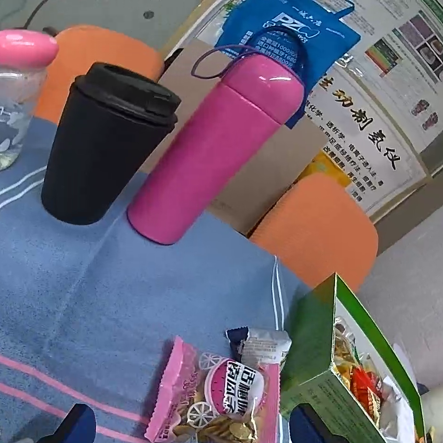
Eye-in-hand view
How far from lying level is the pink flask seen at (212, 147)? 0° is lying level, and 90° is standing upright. 89°
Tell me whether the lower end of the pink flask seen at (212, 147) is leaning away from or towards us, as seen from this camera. away
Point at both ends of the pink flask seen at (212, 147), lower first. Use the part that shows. (142, 235) and (289, 69)
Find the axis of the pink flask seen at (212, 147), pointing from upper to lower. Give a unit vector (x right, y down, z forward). x=-0.64, y=0.67, z=0.38
